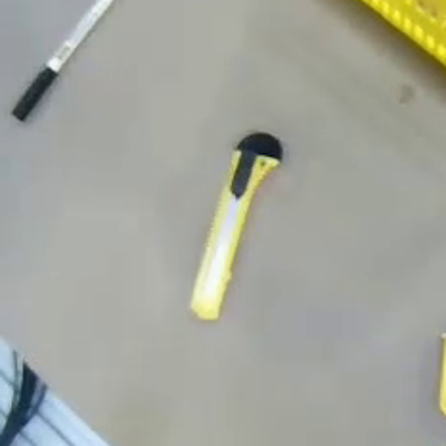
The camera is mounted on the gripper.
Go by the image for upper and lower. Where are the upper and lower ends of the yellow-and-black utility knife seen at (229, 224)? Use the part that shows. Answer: (261, 131) and (200, 318)
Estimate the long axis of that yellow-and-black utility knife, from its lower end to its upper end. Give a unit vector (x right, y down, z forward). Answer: [0.32, -0.94, 0.15]
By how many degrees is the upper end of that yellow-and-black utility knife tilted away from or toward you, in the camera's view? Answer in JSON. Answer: {"direction": "away", "degrees": 9}
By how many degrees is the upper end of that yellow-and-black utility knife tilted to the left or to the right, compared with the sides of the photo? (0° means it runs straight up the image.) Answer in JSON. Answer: {"direction": "right", "degrees": 18}
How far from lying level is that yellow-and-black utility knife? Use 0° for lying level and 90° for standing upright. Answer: 2 deg
